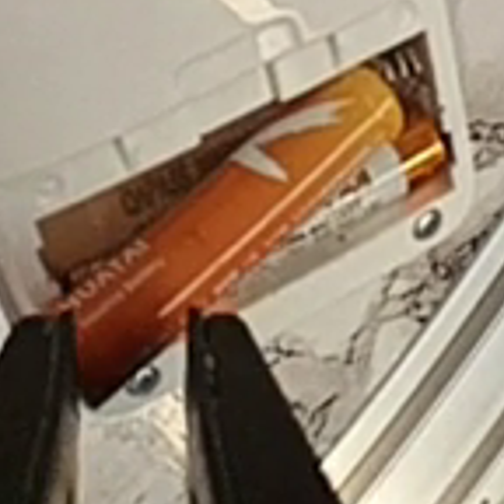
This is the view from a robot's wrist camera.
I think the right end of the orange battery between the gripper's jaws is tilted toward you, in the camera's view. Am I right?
Nope
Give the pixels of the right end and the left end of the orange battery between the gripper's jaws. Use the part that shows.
column 385, row 81 and column 57, row 365
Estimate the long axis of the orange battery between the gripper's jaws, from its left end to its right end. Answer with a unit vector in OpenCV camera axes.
(0.72, -0.65, 0.25)
